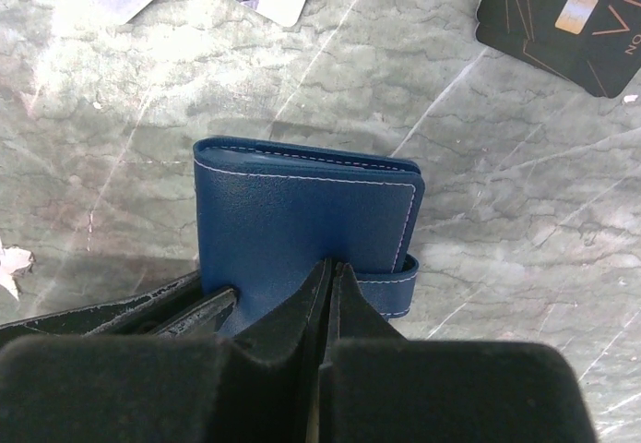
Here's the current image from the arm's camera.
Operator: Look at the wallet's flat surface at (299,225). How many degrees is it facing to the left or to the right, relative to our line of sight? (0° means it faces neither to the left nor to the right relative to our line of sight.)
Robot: left by 7°
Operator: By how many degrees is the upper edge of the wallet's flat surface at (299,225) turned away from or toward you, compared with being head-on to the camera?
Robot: toward by 38°
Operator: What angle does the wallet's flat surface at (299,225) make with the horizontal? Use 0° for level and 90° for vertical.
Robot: 2°
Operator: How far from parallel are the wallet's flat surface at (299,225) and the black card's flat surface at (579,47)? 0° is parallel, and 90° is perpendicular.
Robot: 0°
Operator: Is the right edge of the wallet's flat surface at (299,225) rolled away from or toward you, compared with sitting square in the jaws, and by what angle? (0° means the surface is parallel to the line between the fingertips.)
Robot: 0°
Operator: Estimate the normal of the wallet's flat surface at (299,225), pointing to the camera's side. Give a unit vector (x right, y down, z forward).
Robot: (-0.05, 0.60, -0.80)
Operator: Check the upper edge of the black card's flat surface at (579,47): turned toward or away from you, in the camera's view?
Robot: toward
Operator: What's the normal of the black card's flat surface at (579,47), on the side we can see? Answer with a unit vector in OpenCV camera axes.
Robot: (-0.05, 0.60, -0.80)
